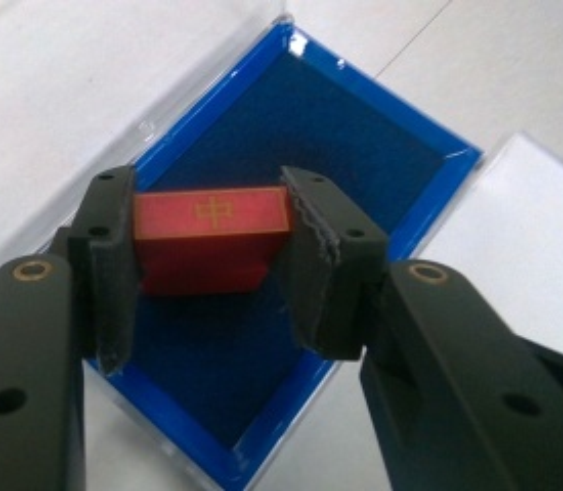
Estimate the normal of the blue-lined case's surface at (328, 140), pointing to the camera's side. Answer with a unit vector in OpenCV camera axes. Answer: (0.25, -0.32, -0.91)
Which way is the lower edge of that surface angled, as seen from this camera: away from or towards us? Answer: towards
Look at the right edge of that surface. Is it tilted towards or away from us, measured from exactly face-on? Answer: away
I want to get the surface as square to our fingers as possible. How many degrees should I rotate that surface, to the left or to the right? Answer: turn it left by 2°
